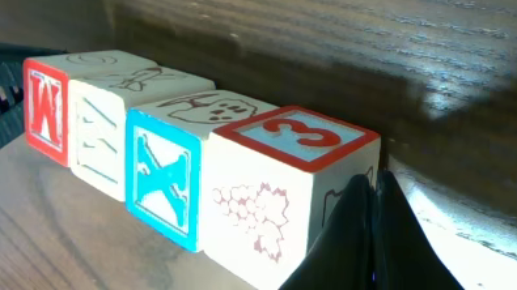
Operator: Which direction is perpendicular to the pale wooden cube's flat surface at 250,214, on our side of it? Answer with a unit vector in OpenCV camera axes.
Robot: [-0.67, 0.25, -0.70]
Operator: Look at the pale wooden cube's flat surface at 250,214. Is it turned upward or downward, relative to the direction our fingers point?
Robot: Up.
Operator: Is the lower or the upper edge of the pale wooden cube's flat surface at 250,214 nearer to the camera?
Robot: Upper.
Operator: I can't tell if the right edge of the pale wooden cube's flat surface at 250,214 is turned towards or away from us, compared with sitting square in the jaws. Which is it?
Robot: Towards.
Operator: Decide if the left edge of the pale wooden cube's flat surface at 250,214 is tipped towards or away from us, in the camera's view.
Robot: Away.
